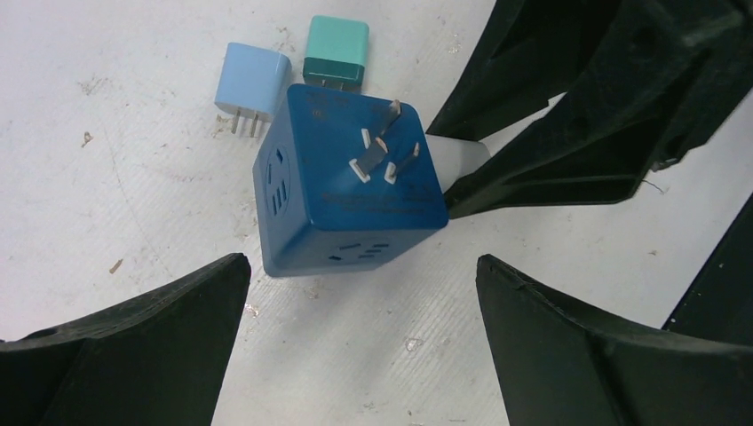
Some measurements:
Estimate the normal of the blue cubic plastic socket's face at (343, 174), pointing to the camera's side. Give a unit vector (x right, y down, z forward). (0.46, -0.41, -0.79)
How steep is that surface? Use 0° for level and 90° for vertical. 33 degrees
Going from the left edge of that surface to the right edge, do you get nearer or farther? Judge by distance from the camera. farther
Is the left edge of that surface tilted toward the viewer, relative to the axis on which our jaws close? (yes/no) yes
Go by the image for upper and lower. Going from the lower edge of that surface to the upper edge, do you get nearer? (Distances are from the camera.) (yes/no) no
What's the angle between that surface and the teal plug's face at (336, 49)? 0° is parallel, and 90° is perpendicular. 31 degrees
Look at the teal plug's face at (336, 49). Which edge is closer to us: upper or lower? lower
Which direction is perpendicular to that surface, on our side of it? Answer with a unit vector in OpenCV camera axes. (0.07, -0.12, -0.99)
